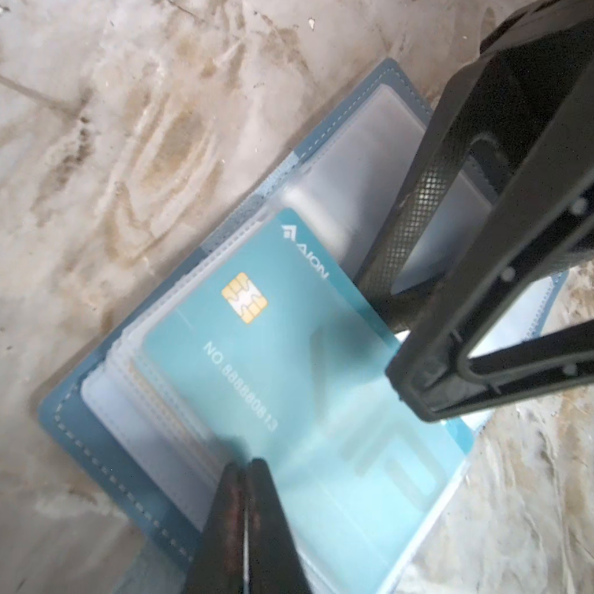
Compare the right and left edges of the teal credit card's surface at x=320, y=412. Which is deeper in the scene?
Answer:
right
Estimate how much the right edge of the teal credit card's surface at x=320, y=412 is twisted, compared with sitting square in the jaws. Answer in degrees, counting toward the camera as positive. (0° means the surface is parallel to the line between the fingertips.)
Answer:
-13
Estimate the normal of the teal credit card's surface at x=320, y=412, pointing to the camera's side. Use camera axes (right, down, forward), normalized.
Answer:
x=0.37, y=-0.09, z=-0.93
